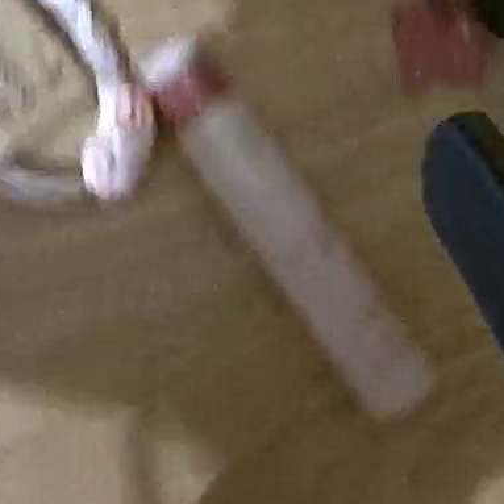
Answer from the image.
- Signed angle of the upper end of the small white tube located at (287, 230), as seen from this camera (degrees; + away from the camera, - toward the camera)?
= 1
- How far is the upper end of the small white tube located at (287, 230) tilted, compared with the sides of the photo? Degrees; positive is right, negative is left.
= -35
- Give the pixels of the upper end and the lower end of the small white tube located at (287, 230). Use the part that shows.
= (159, 47) and (414, 408)
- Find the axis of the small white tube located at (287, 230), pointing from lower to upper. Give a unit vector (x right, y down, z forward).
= x=-0.56, y=-0.83, z=0.01
